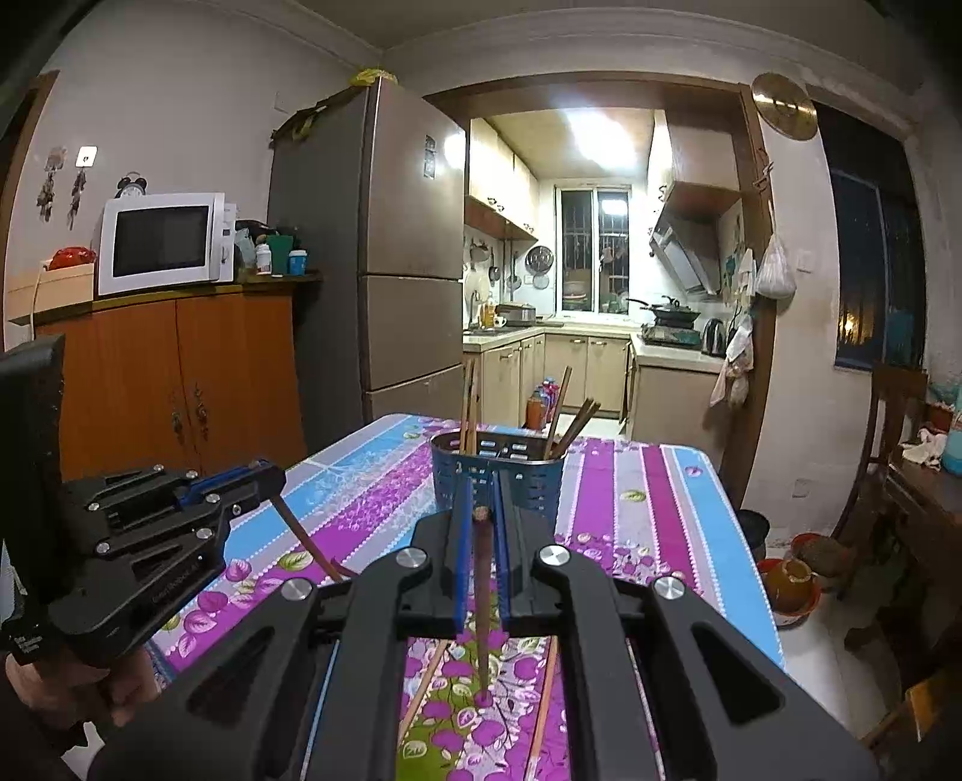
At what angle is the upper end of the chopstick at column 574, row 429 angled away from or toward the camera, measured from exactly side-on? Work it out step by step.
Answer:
Ends: upper column 595, row 400; lower column 553, row 459
Axis, lower to upper (right, down, forward): (0.34, -0.74, -0.58)
Result: toward the camera by 34°
